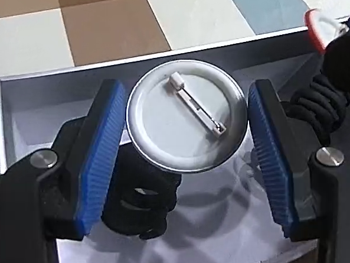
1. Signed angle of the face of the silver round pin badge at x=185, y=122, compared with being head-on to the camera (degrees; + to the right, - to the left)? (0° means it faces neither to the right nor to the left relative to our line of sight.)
1
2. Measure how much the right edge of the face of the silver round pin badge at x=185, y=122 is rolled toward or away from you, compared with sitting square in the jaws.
0 deg
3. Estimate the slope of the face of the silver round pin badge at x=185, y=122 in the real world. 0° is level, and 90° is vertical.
15 deg
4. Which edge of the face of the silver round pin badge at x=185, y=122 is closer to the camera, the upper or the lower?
the lower edge
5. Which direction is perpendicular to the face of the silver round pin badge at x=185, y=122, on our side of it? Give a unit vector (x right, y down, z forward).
x=-0.01, y=-0.25, z=-0.97
